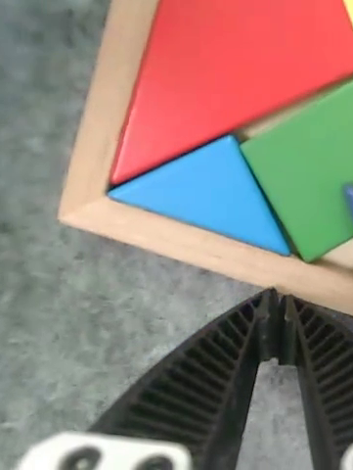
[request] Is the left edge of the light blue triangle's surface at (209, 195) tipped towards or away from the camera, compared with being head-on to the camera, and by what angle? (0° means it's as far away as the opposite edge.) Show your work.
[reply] Normal (right, down, forward): [-0.19, 0.26, -0.95]
Result: away by 7°
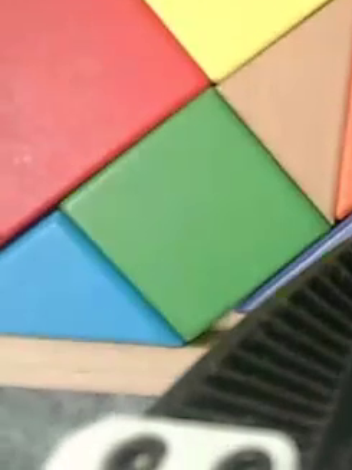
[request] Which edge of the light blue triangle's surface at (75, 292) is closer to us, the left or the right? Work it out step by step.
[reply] Normal (right, down, forward): [-0.31, 0.30, -0.90]
Result: right
